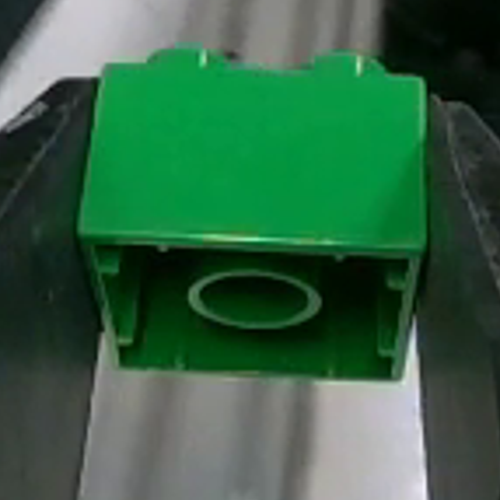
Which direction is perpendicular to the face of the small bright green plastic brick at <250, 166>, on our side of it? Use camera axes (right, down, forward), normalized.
[-0.01, -0.37, -0.93]

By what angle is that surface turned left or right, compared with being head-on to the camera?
0 degrees

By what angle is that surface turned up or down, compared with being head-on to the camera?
up by 25 degrees

